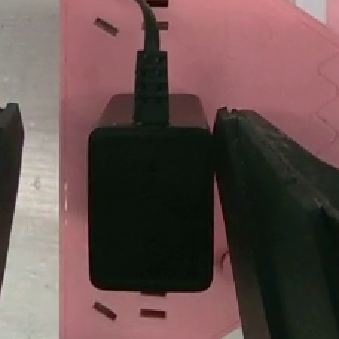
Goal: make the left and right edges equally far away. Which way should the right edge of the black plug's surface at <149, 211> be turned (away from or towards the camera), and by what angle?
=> turn it towards the camera by 5 deg
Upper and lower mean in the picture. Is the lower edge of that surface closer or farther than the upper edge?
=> farther
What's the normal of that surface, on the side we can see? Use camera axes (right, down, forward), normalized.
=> (0.12, 0.16, -0.98)
